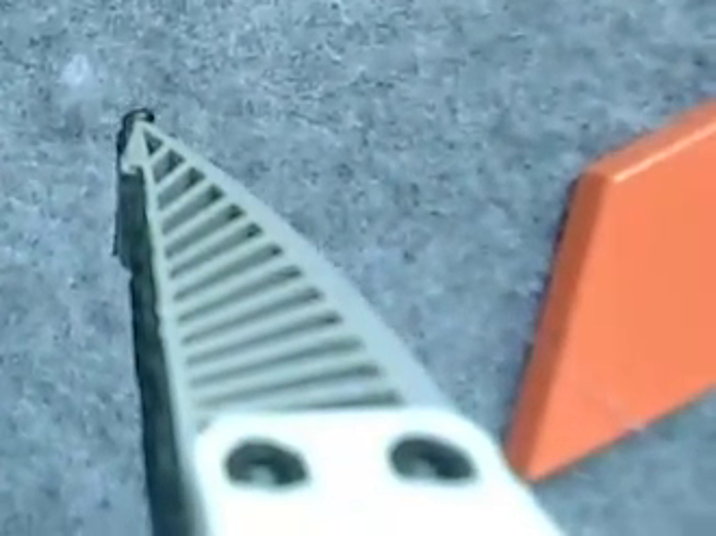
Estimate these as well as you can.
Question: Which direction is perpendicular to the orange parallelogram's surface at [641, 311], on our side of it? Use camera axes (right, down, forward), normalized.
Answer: (0.22, 0.13, -0.97)

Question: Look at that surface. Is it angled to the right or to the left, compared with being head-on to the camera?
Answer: Right.

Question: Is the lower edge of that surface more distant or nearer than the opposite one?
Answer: More distant.

